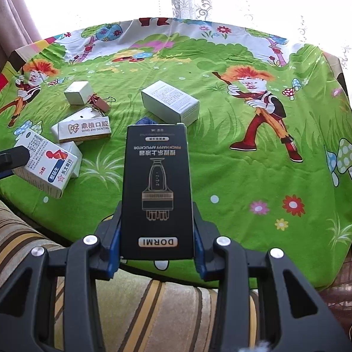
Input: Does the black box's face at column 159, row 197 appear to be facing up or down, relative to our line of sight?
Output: Up
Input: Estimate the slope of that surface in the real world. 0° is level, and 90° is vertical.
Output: 10°
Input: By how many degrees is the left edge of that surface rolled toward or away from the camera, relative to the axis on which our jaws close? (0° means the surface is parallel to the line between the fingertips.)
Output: Away from the camera by 1°
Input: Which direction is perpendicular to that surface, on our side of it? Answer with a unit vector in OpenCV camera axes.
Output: x=0.08, y=-0.35, z=-0.93
